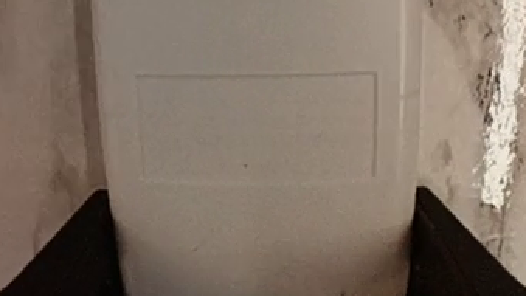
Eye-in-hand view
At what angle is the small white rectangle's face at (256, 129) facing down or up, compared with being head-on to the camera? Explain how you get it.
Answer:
Normal (right, down, forward): [-0.04, 0.36, -0.93]
Result: 19° down
